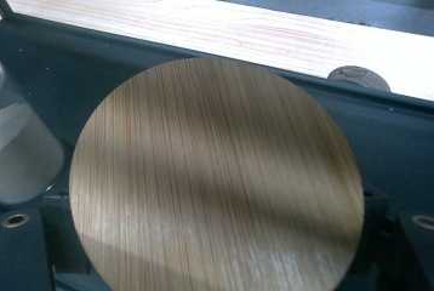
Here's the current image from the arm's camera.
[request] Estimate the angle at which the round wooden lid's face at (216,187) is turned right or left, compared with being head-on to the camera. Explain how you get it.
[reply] Normal (right, down, forward): (0.11, -0.39, -0.91)
Result: 6 degrees right
